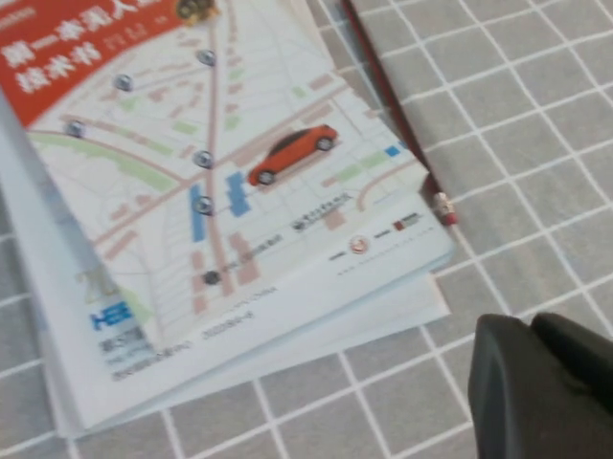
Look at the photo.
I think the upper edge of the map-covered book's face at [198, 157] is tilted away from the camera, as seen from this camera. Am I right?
yes
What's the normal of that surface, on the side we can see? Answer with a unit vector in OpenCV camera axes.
(0.01, -0.42, -0.91)
